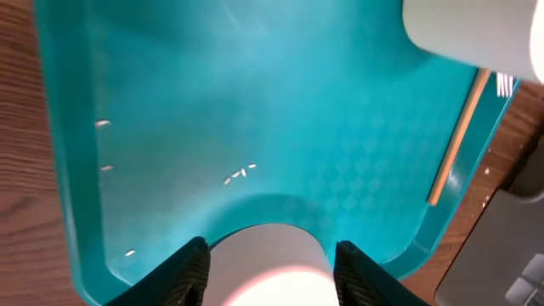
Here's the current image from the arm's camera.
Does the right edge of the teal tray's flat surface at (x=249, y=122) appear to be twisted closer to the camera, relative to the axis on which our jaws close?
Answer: No
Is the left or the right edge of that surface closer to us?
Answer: The left edge
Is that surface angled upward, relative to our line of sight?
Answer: No
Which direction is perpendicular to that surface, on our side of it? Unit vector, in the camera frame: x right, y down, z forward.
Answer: [0.27, 0.41, -0.87]
